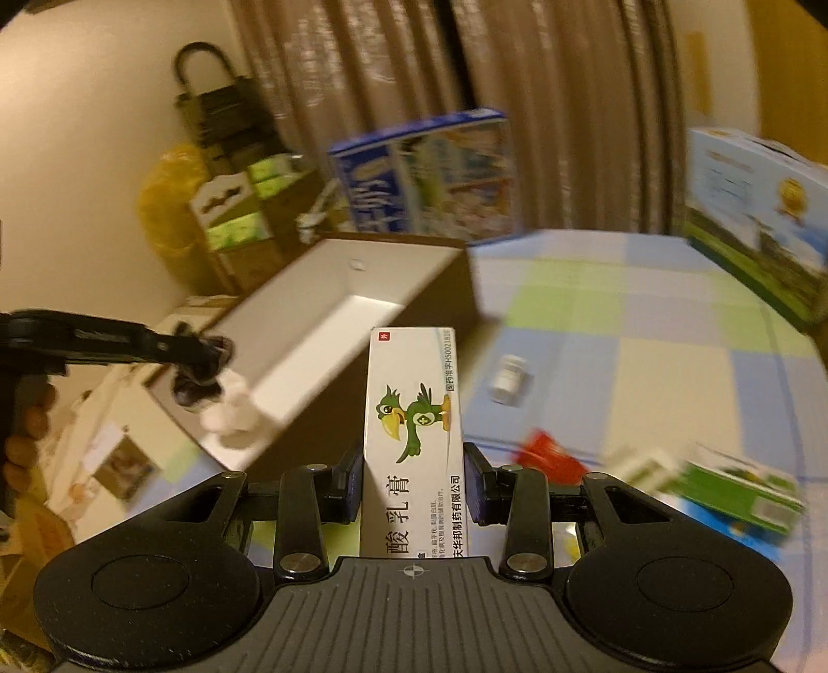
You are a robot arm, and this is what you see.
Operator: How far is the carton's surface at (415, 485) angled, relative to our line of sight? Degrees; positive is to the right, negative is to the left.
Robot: 0
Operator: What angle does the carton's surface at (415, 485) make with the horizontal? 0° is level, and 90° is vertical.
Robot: 23°
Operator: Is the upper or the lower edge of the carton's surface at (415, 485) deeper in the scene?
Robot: upper
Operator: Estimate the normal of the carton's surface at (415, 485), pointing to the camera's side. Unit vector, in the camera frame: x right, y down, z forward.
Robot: x=-0.01, y=-0.53, z=-0.85
